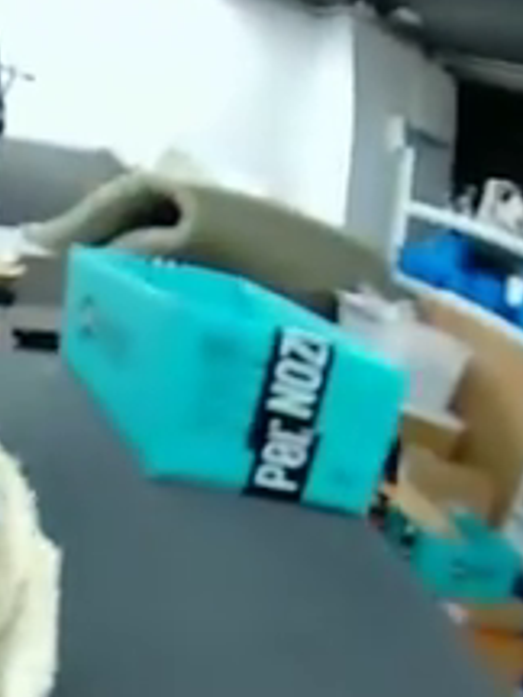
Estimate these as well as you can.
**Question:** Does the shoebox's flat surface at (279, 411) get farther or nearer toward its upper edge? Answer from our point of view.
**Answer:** Nearer

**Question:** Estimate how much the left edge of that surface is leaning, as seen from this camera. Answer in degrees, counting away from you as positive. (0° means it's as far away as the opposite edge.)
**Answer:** -27

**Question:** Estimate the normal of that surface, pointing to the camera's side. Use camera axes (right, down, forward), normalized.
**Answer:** (0.41, 0.27, -0.87)

